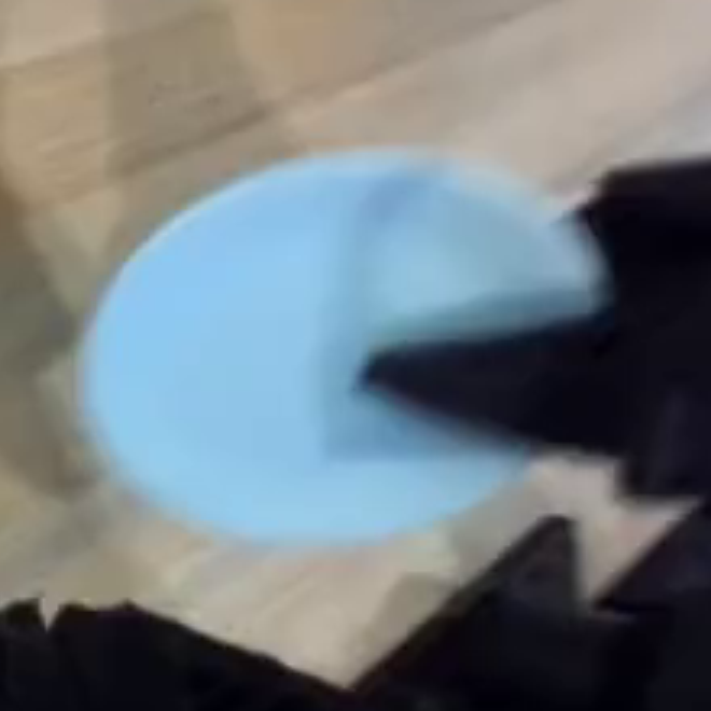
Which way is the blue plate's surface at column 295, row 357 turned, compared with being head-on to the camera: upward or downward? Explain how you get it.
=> Normal (right, down, forward): [0.17, 0.50, -0.85]
Result: downward
